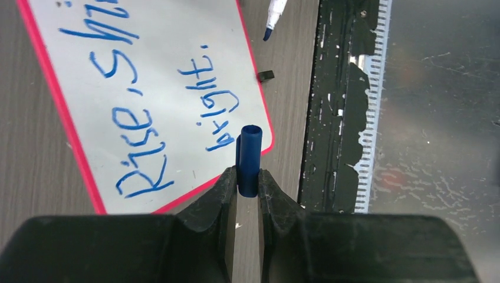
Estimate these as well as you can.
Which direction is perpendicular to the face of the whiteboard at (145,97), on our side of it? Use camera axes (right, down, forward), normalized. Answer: [0.79, -0.15, -0.59]
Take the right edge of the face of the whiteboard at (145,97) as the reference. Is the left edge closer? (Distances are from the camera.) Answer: yep
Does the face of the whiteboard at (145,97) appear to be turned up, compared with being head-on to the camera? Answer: yep
